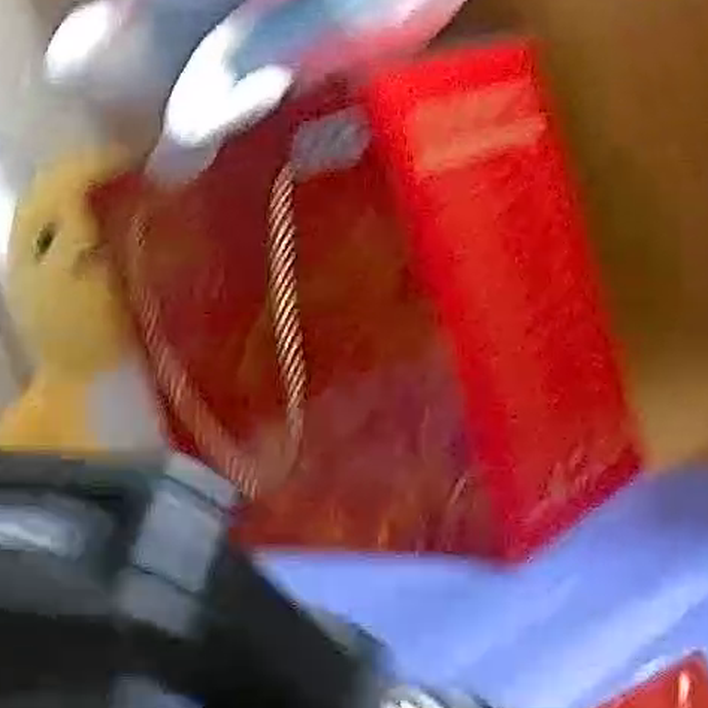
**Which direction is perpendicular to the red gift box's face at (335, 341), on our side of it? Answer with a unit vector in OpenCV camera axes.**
x=-0.66, y=0.33, z=-0.67

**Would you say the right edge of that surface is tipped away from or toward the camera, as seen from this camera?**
toward the camera

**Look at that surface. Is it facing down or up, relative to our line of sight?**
down

